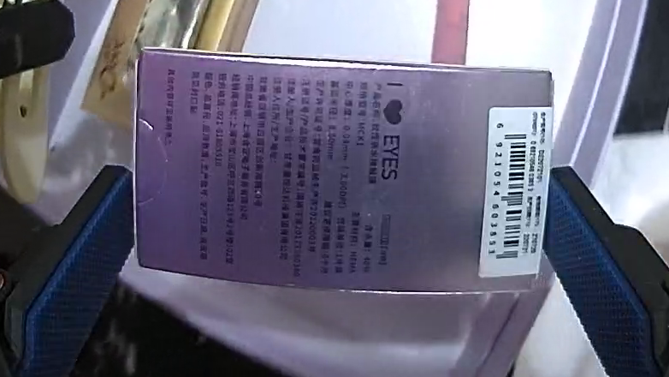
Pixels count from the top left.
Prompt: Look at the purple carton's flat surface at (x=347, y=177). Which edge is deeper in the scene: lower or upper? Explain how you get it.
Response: Normal (right, down, forward): [-0.03, 0.21, -0.98]
Result: Lower

